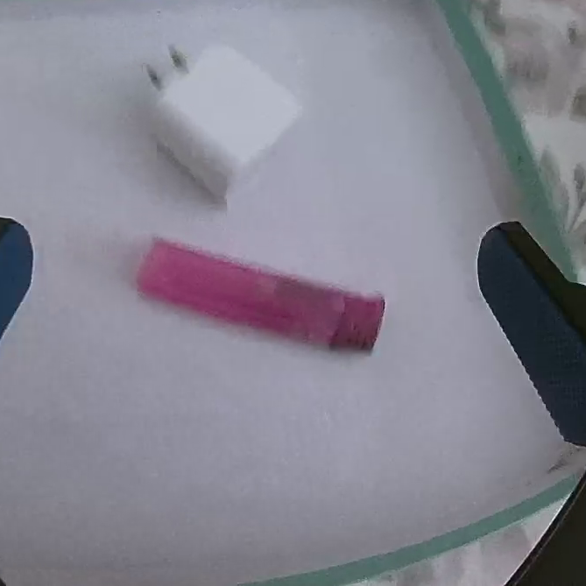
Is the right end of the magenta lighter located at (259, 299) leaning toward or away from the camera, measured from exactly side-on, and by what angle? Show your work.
Ends: right (379, 330); left (142, 260)
Axis, left to right (right, down, forward): [0.96, 0.28, 0.05]
Result: 0 degrees
